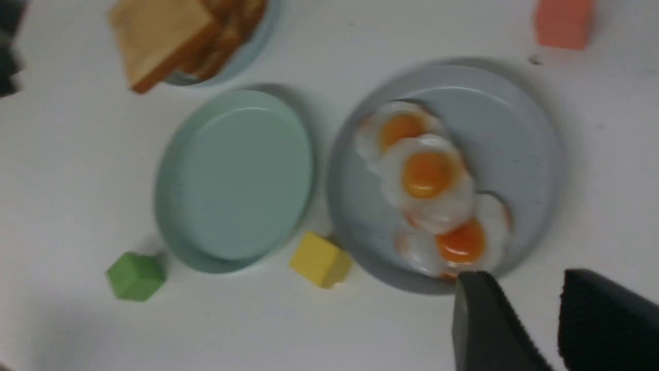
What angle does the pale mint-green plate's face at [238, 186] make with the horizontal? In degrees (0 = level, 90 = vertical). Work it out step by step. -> Normal (right, down, forward): (-0.44, -0.26, -0.86)
Up: (-0.45, -0.27, -0.85)
Result: 0 deg.
